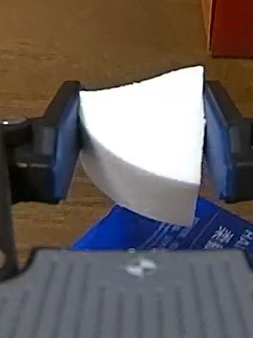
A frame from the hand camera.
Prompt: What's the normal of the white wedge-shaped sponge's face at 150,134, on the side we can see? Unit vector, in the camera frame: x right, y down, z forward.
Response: x=-0.06, y=-0.49, z=-0.87

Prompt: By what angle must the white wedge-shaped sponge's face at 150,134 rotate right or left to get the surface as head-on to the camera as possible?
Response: Turn it 2° right.

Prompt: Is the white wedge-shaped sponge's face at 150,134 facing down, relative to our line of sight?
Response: No.

